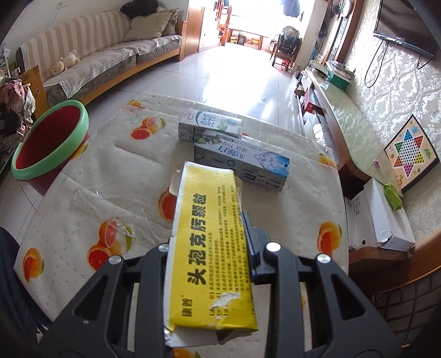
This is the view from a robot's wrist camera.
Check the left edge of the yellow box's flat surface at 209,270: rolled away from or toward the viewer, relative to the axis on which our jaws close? Toward the viewer.
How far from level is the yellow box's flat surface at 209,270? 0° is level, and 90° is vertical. 18°.
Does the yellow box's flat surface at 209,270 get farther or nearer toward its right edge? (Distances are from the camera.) Farther.
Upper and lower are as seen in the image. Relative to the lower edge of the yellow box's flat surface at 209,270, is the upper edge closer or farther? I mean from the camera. Farther.
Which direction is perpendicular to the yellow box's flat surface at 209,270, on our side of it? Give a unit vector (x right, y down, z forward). (0.22, -0.78, -0.59)
